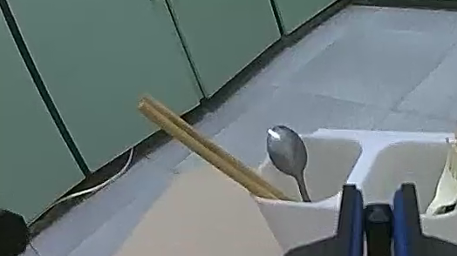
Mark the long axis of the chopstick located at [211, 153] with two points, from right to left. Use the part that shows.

[285, 204] and [140, 100]

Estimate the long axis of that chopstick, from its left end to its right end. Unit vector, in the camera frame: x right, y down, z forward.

(0.75, 0.56, 0.35)

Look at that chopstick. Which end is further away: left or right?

Right.

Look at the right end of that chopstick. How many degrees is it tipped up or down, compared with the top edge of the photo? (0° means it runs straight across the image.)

Down by 36°.

